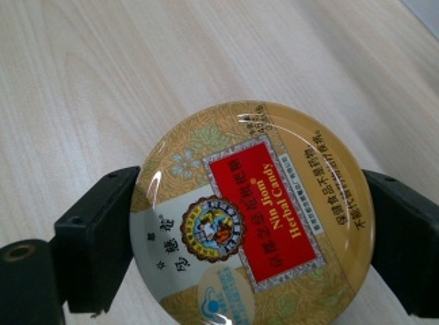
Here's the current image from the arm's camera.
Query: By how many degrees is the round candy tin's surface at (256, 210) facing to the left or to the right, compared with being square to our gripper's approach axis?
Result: 3 degrees left.
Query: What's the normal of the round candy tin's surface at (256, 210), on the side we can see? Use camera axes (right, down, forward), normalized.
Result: (-0.02, -0.23, -0.97)
